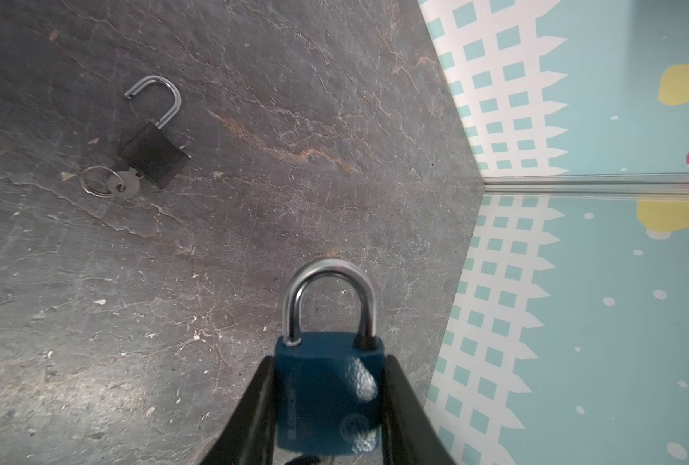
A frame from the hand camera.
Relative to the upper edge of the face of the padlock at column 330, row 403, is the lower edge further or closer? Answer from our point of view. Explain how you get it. Normal (right, down, forward): (0.08, 0.15, -0.99)
Result: Further.
